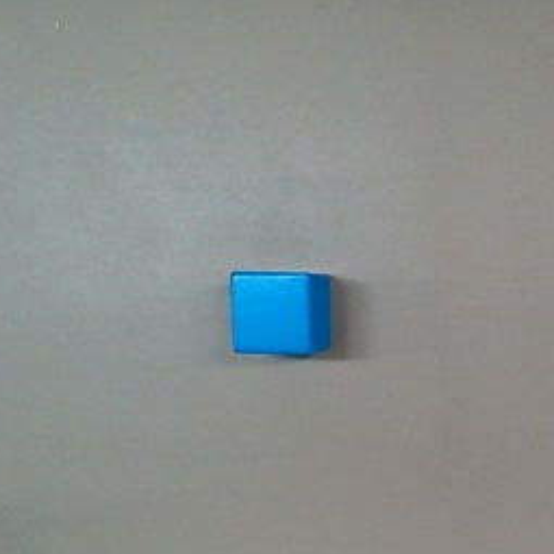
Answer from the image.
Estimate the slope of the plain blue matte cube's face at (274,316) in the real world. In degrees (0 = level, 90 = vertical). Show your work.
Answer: Normal (right, down, forward): [-0.27, -0.02, -0.96]
Up: [-0.30, -0.01, -0.95]
Result: 2°
